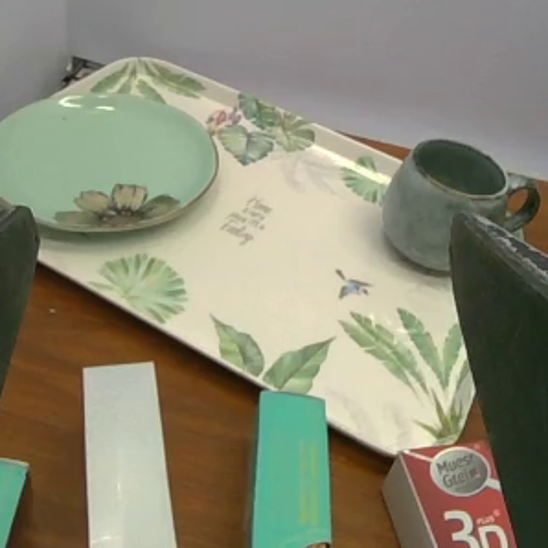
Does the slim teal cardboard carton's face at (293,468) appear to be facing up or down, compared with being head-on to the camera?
up
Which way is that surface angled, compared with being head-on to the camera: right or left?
right
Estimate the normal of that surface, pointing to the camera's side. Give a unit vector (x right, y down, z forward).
[0.15, -0.70, -0.70]
